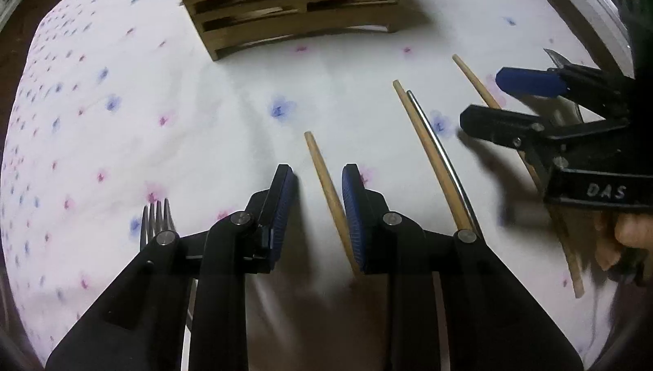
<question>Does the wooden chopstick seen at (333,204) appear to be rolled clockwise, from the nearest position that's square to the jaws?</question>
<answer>No</answer>
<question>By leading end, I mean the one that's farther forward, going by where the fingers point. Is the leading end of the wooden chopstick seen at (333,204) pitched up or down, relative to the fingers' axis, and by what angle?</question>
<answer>Up by 45°</answer>
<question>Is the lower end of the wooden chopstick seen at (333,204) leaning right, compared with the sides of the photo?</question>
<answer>Yes</answer>
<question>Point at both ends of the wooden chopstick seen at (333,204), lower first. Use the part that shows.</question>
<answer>(359,277) and (308,130)</answer>
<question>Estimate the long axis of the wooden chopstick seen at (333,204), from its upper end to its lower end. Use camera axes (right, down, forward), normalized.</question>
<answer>[0.31, 0.93, -0.18]</answer>
